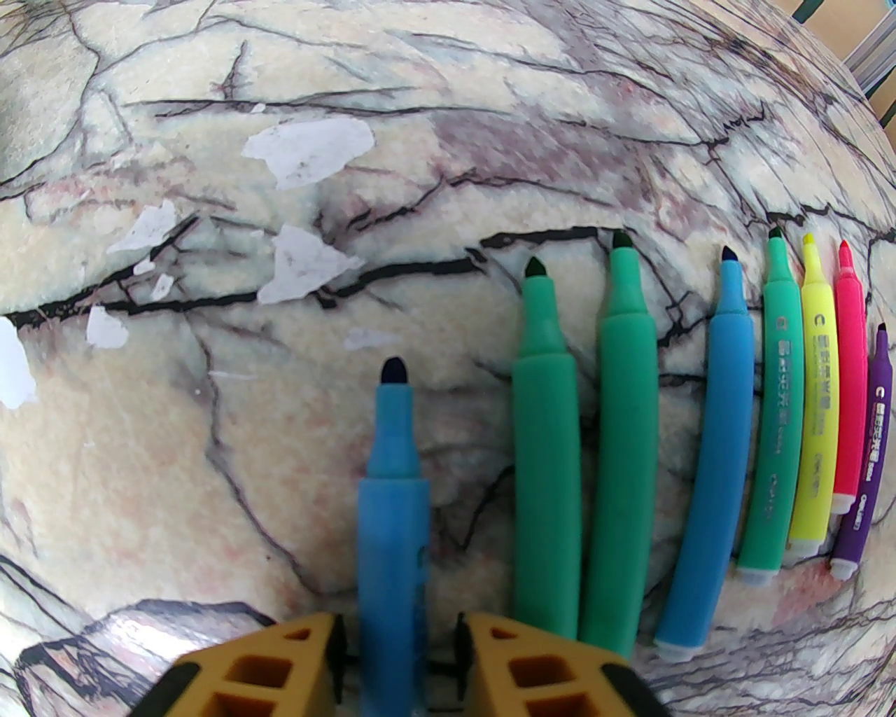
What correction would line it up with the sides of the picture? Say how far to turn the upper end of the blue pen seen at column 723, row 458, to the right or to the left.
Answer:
Turn it 8 deg left
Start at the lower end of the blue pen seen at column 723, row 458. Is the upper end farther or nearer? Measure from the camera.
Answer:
Farther
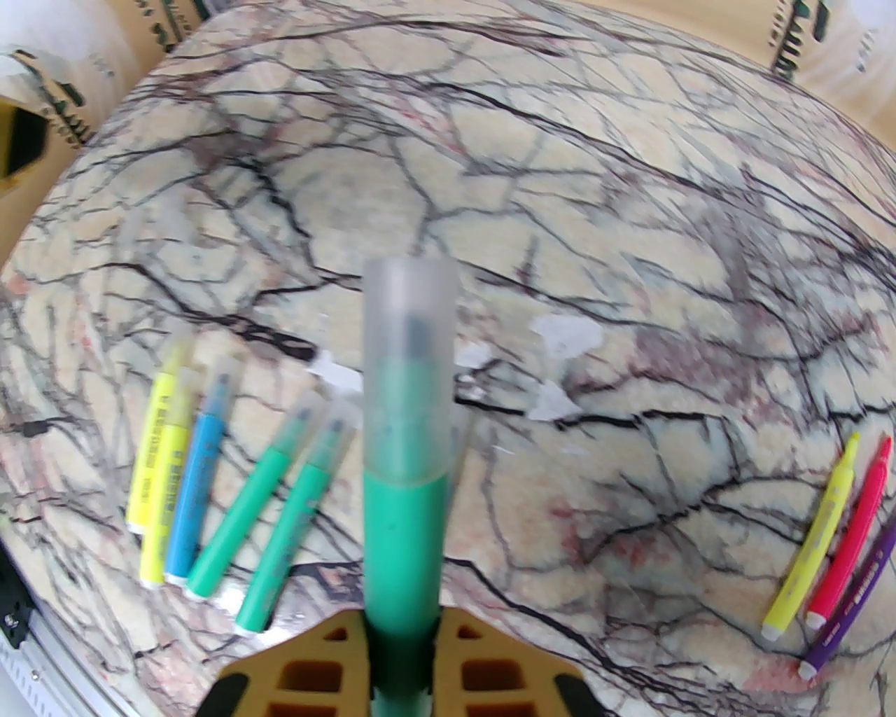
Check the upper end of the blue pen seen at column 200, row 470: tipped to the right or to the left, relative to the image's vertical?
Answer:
Right
